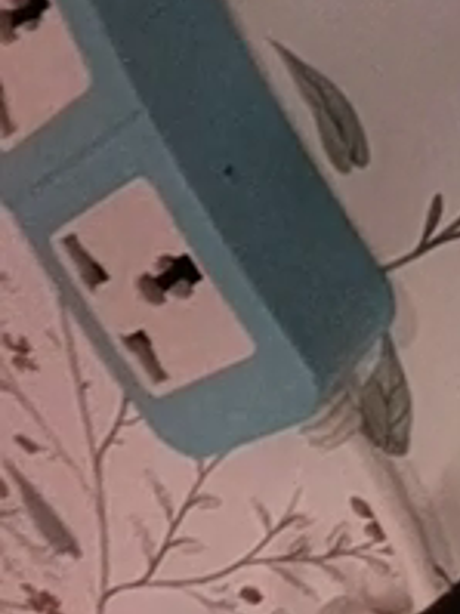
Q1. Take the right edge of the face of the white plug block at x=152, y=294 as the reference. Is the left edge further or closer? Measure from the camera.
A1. further

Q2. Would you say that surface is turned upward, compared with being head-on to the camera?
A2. no

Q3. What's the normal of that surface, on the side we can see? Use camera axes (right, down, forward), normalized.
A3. (-0.55, 0.49, -0.68)

